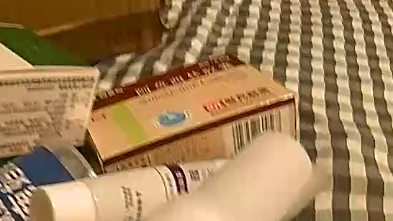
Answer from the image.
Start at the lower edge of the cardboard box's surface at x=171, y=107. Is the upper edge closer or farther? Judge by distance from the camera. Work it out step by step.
Normal (right, down, forward): [-0.07, -0.83, -0.55]
Result: farther
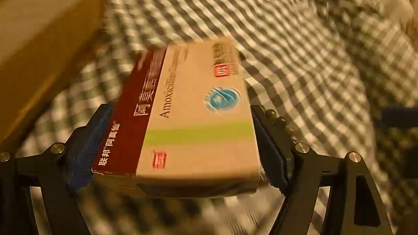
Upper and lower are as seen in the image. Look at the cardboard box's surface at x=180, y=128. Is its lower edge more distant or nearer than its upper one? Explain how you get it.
Normal (right, down, forward): [-0.09, -0.68, -0.73]
Result: nearer
